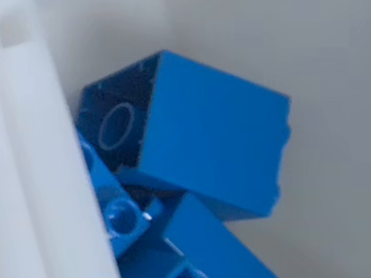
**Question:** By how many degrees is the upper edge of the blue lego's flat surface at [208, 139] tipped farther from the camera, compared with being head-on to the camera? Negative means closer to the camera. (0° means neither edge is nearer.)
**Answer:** 14

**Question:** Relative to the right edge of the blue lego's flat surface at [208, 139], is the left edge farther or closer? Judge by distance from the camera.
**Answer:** Closer.

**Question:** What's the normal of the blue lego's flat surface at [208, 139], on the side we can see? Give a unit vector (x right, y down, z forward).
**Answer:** [0.64, -0.18, -0.75]

